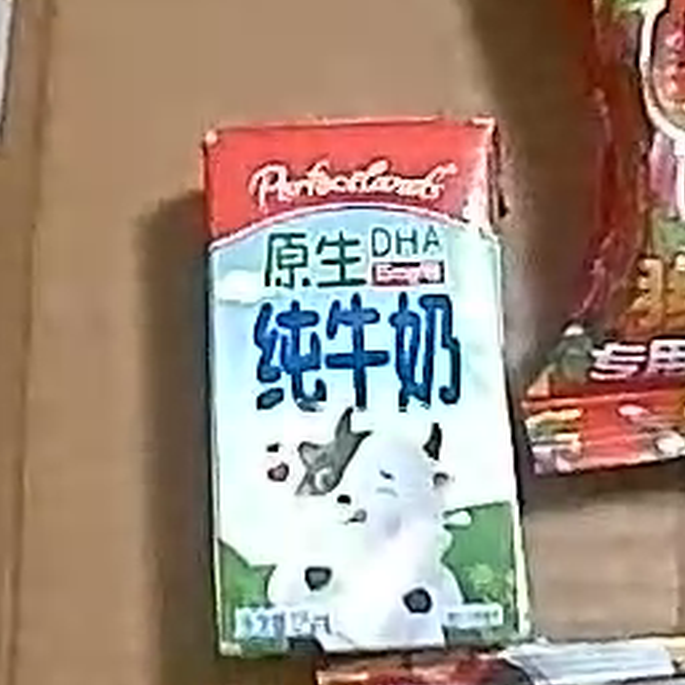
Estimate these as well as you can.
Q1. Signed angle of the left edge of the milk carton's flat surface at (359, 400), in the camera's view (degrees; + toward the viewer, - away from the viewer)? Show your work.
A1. Normal (right, down, forward): [0.01, -0.18, -0.98]
Result: 1

